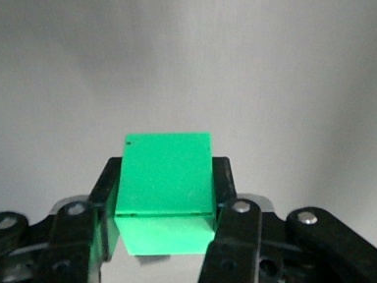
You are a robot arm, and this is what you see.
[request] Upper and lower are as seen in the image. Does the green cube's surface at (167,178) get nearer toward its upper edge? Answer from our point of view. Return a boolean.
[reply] false
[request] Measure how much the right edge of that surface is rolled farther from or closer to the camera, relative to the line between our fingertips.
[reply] 0°
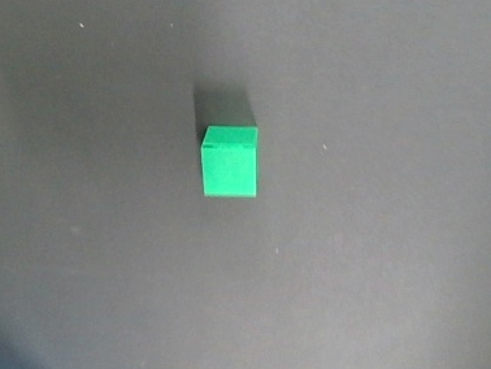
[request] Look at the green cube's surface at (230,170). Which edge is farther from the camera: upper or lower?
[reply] lower
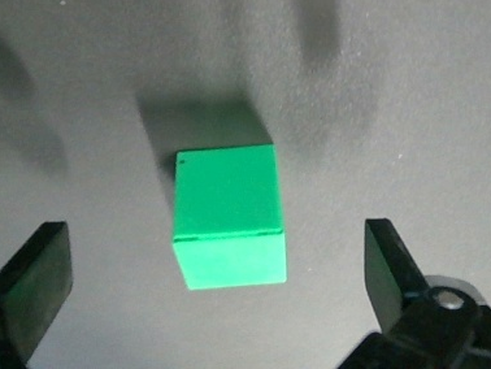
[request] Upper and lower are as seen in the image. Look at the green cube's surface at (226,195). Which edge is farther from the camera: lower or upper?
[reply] upper
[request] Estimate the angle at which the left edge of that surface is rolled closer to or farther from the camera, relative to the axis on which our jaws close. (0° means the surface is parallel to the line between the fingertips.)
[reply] farther by 4°
